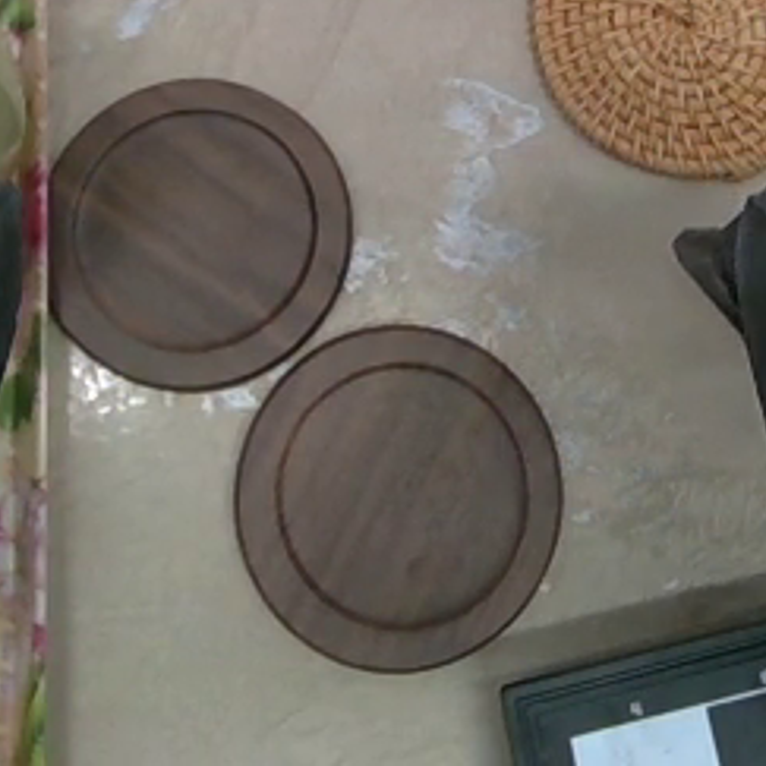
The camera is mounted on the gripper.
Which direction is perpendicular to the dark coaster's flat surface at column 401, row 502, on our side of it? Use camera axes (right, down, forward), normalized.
(0.04, -0.04, -1.00)
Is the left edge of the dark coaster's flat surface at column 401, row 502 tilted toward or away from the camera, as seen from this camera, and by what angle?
3 degrees toward the camera.
